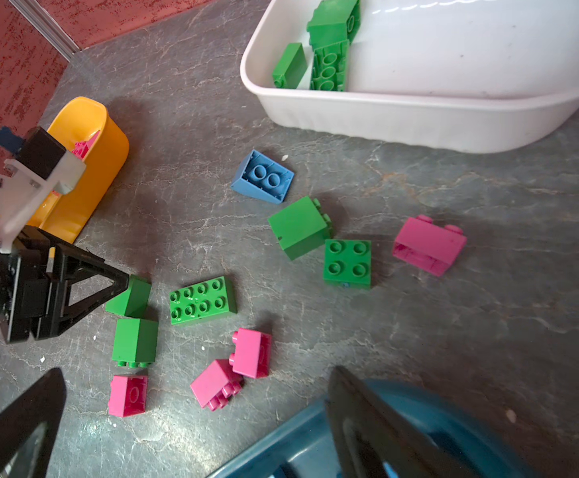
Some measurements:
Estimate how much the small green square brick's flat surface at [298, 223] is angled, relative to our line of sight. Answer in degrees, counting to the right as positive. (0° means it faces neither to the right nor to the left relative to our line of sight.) -12
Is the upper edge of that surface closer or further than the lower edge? Further.
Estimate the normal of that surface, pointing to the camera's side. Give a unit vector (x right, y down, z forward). [-0.21, -0.34, -0.92]
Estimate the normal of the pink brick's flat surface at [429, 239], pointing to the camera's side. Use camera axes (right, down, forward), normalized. [-0.22, -0.34, -0.91]
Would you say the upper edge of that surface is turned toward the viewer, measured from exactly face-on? No.
